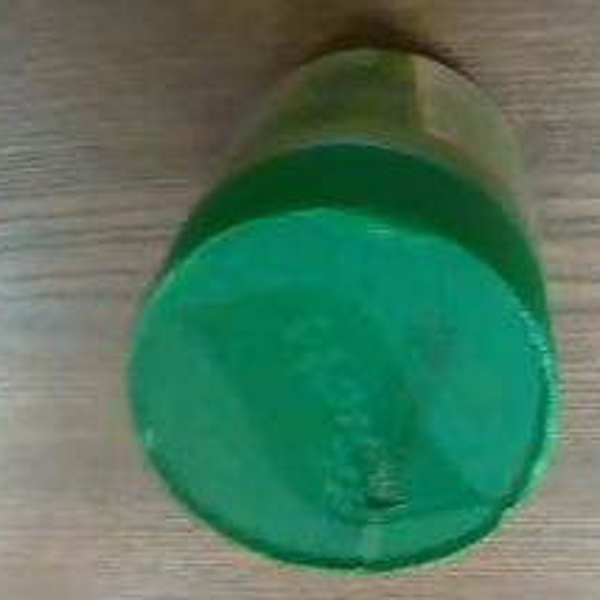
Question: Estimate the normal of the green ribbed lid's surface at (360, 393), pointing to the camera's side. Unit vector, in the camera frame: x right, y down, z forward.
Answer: (-0.12, 0.48, -0.87)

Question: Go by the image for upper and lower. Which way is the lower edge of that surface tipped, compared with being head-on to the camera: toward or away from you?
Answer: away

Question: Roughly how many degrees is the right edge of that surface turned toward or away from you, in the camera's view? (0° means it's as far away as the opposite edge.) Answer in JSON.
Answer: {"direction": "toward", "degrees": 4}

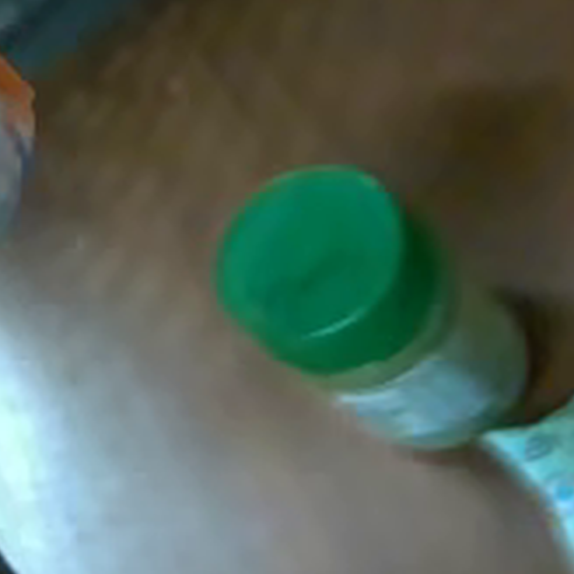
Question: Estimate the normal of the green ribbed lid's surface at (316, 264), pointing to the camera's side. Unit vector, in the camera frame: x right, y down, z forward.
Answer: (-0.47, -0.41, -0.78)

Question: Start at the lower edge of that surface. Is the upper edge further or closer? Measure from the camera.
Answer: further

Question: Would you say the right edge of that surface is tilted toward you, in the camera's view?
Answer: yes

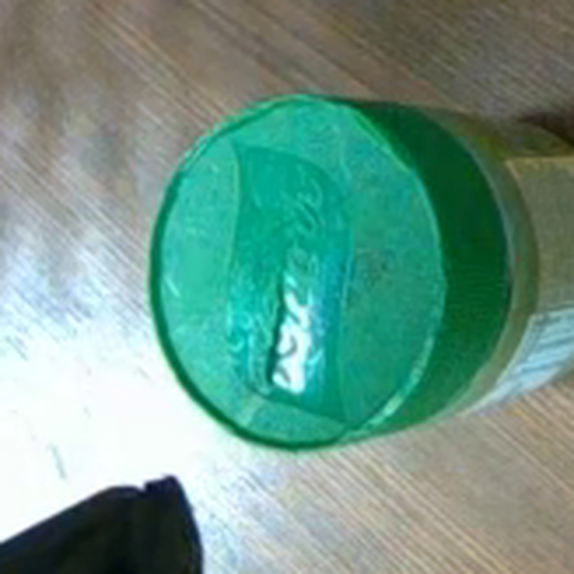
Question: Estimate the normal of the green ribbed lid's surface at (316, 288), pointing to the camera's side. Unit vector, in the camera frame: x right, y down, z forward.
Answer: (-0.62, 0.08, -0.78)

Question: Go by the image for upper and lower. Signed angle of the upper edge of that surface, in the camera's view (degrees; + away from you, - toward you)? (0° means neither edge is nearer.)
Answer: -6

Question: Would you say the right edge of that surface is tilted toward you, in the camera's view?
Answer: yes

